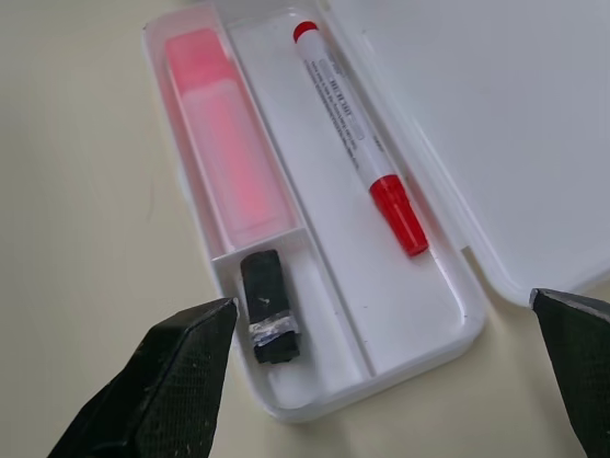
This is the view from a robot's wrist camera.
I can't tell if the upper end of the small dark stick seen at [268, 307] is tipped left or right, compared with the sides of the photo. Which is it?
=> Left
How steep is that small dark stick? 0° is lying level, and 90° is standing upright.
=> 3 deg
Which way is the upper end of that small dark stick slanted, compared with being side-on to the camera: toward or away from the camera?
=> Away from the camera
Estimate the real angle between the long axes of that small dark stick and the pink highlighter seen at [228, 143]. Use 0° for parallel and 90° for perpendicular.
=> 12 deg
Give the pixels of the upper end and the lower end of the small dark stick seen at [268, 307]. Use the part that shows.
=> [259, 252] and [277, 363]
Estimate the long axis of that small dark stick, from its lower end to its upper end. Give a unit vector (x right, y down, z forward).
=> (-0.18, -0.86, 0.48)
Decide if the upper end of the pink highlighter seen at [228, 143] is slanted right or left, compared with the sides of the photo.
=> Left
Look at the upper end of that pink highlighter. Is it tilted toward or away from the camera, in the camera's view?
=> Away from the camera
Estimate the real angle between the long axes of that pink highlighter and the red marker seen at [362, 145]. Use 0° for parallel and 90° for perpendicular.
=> 6 deg
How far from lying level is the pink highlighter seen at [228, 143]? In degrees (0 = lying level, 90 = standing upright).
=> 6 deg
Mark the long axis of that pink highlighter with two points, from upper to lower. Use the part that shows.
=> [191, 32] and [261, 240]
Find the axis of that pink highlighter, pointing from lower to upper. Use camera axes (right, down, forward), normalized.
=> (-0.32, -0.88, 0.34)
